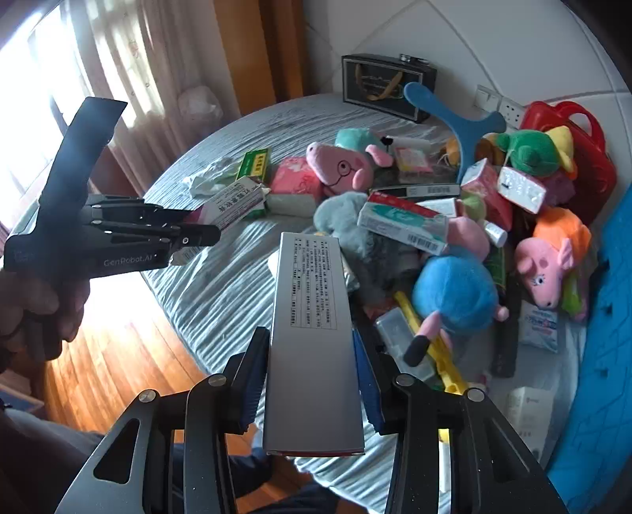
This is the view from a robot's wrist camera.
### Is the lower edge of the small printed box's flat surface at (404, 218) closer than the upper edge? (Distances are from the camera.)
Yes

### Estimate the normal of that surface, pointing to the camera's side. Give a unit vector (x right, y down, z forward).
(0.06, -0.73, -0.68)

